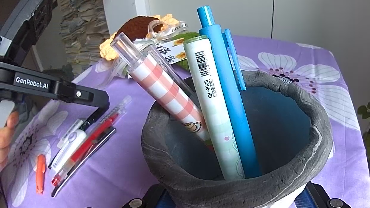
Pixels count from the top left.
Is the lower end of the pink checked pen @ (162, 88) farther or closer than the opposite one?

farther

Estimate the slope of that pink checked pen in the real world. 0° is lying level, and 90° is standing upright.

63°

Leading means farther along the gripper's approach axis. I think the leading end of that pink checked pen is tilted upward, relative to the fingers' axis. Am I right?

nope

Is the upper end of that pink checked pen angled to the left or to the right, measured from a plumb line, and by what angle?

left by 26°

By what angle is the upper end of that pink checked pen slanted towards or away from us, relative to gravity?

away by 5°

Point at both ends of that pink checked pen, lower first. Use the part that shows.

(213, 138) and (116, 36)

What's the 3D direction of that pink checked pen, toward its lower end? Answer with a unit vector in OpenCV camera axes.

(0.61, 0.63, 0.49)

